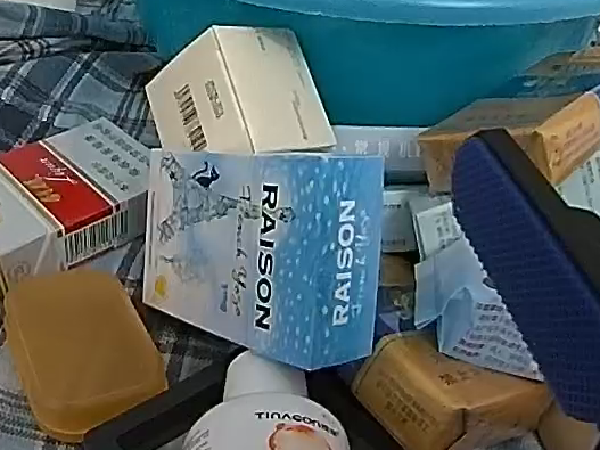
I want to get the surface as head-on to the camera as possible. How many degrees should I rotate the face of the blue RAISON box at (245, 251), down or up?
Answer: turn it up by 5 degrees
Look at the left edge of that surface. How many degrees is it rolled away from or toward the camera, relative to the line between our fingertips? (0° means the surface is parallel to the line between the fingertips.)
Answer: away from the camera by 62 degrees
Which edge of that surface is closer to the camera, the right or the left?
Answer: the right edge
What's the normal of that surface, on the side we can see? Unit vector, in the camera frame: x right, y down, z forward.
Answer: x=-0.77, y=0.04, z=-0.64
